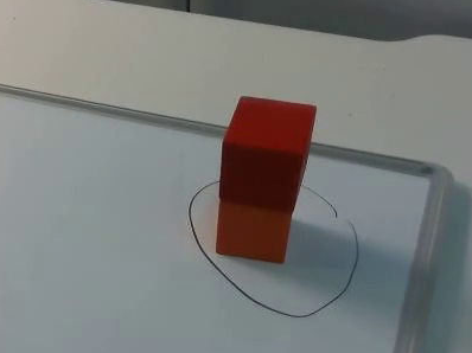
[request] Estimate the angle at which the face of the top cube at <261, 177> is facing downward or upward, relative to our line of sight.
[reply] 40 degrees downward.
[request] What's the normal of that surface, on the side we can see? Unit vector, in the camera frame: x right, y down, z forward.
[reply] [-0.17, 0.63, -0.76]
